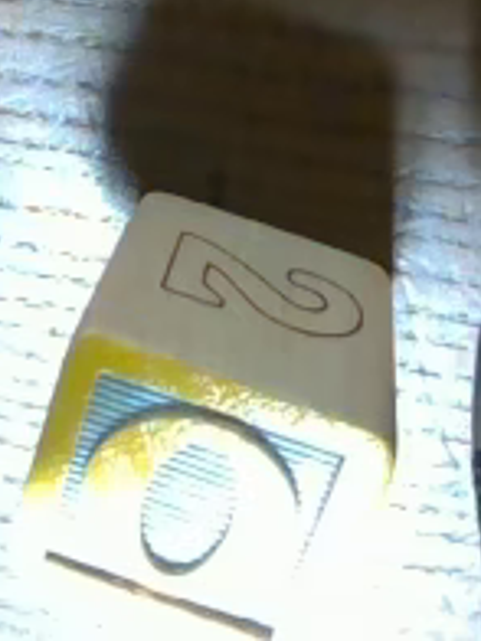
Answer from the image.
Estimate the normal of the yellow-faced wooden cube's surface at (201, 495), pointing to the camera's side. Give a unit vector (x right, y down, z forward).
[-0.08, 0.42, -0.90]
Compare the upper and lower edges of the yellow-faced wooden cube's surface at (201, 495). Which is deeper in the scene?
lower
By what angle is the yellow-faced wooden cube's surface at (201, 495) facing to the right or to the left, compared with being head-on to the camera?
left by 8 deg
